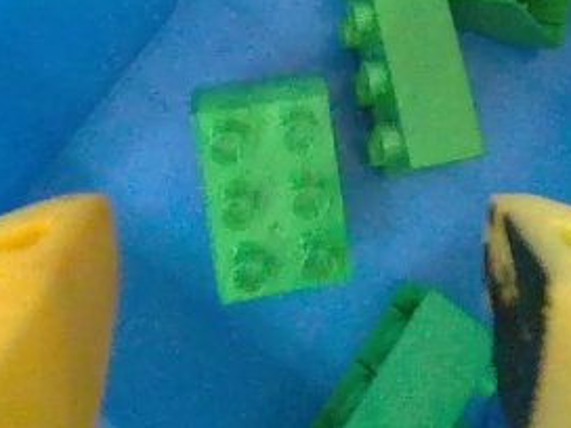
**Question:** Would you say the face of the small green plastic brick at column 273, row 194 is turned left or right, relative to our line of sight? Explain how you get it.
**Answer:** Normal (right, down, forward): x=0.22, y=0.04, z=-0.97
Result: Right

